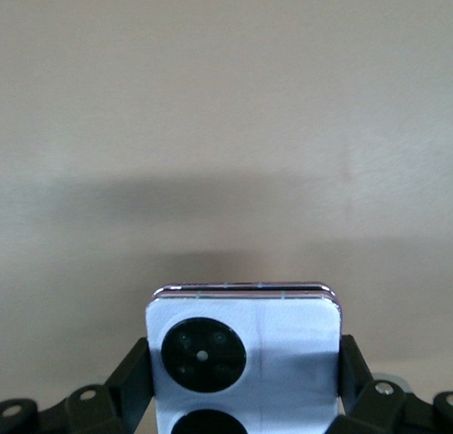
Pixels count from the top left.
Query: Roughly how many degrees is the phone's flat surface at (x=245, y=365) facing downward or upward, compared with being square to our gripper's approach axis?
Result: 4° down
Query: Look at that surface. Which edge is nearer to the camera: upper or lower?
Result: Upper
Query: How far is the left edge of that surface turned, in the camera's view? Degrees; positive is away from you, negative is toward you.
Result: 5
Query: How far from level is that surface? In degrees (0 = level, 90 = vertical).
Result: 5°
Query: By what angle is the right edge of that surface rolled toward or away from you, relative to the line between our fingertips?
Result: 1° toward
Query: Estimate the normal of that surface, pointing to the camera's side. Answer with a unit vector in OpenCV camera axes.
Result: (-0.13, 0.18, -0.98)
